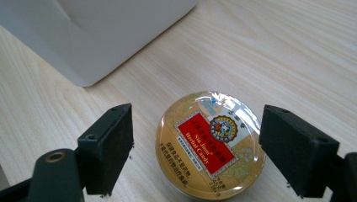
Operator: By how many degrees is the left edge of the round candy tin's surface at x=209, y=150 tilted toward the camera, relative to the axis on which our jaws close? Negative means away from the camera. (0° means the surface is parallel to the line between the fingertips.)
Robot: -5
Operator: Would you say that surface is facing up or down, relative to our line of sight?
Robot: up
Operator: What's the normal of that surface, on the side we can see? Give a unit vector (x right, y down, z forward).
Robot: [-0.07, -0.45, -0.89]
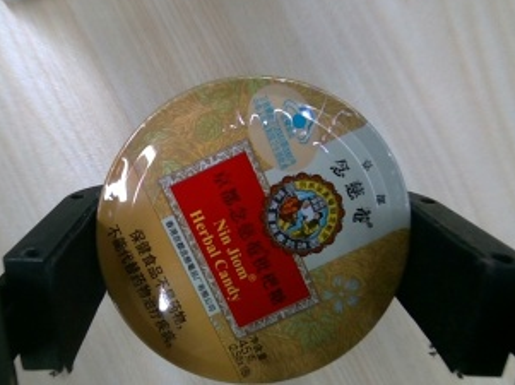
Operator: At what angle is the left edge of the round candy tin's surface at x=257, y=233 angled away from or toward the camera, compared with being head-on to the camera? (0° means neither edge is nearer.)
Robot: 8 deg toward
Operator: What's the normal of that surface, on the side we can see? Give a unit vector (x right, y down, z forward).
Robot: [0.13, 0.14, -0.98]
